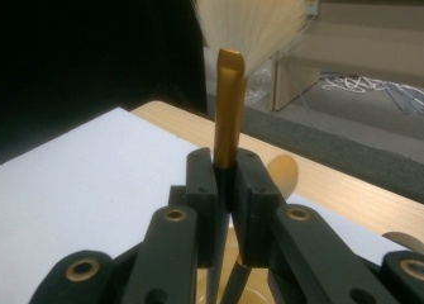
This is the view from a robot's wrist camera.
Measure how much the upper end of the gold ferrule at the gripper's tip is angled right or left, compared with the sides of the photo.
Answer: 4° right
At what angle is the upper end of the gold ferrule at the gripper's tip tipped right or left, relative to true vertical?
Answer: 3° right
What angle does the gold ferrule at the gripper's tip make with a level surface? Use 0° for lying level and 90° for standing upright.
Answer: 80°
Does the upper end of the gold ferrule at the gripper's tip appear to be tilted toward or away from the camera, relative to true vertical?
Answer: Away from the camera
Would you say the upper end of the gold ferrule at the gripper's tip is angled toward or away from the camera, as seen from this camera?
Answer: Toward the camera
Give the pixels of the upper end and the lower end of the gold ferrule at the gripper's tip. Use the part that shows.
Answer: (234, 50) and (225, 168)
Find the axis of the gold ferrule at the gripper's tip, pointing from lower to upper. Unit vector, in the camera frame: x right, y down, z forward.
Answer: x=0.04, y=-0.88, z=-0.47
